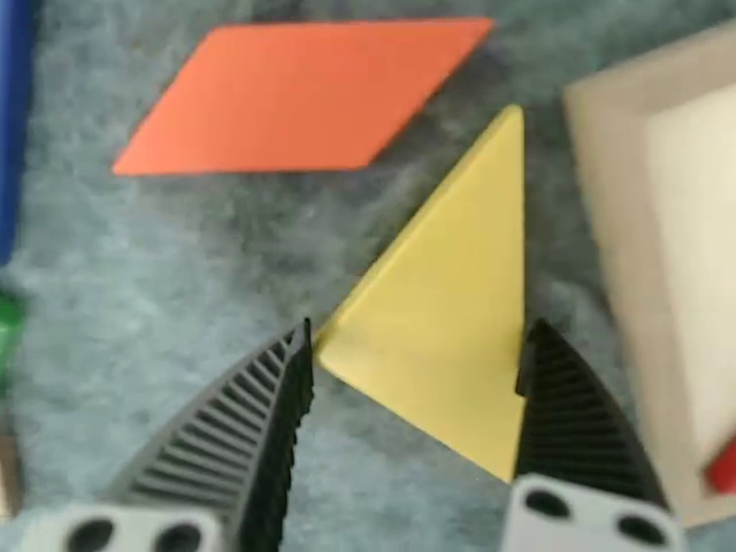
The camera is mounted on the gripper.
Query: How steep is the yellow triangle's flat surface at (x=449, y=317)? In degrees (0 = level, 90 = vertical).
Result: 2 degrees
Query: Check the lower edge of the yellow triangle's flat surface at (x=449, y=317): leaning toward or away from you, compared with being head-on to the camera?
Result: Away
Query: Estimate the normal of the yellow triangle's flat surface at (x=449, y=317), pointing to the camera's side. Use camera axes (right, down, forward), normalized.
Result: x=0.04, y=0.39, z=-0.92
